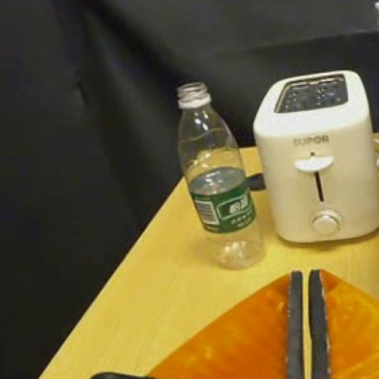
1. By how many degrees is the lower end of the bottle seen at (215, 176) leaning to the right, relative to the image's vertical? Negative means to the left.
18
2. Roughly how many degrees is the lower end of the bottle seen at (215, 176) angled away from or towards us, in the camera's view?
Away from us by 21°.
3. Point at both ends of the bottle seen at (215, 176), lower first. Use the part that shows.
(247, 267) and (188, 83)
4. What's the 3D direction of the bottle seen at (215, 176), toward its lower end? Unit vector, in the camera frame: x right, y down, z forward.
(0.27, 0.90, 0.35)
